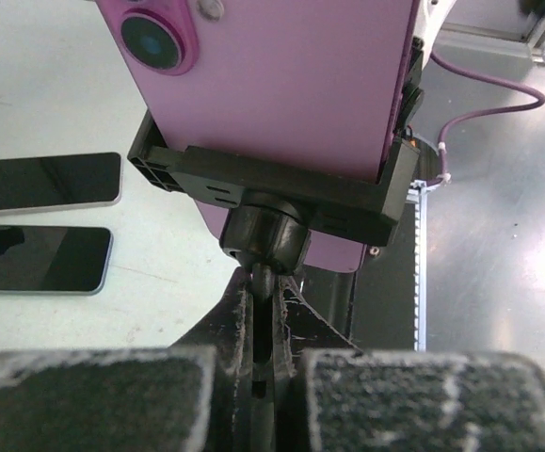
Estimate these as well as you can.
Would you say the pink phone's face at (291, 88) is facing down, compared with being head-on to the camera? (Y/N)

Y

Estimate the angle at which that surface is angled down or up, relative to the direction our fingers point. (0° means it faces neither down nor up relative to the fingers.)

down by 8°

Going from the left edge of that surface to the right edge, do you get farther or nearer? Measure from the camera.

nearer

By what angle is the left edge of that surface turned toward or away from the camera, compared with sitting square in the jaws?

away from the camera by 15°

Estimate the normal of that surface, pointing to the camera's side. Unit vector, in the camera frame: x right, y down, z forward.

(-0.26, 0.82, -0.51)

